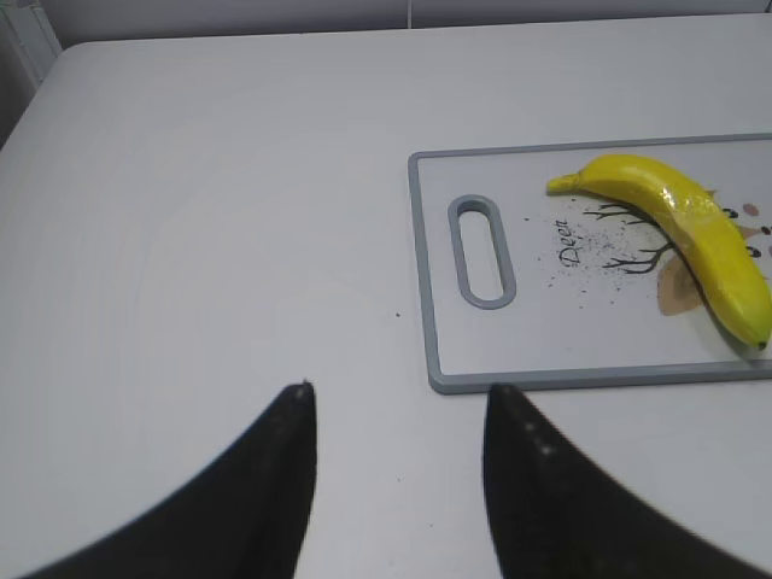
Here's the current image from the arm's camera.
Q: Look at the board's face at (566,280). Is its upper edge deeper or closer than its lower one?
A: Deeper.
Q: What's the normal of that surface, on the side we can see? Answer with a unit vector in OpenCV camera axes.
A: x=-0.04, y=-0.61, z=-0.79
